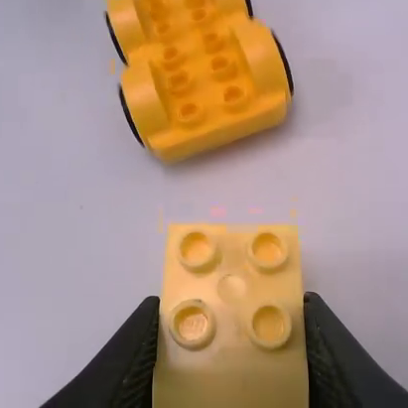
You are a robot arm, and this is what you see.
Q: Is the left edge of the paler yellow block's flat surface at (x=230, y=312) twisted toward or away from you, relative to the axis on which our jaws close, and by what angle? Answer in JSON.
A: {"direction": "away", "degrees": 3}
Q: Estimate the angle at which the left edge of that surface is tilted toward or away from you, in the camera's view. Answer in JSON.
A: {"direction": "away", "degrees": 3}
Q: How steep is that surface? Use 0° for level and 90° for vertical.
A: 8 degrees
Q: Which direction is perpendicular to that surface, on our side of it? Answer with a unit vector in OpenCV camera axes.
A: x=-0.11, y=-0.38, z=-0.92
